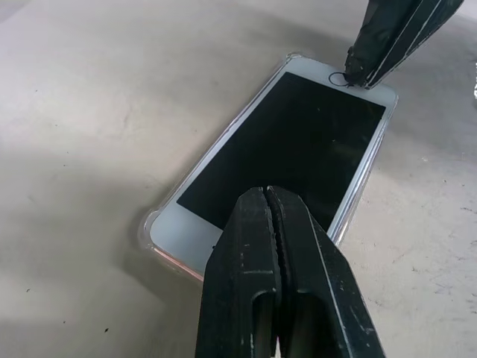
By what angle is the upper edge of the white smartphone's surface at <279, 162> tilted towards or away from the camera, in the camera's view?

Away from the camera by 36 degrees.

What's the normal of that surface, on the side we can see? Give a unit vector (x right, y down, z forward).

[0.04, -0.53, -0.84]

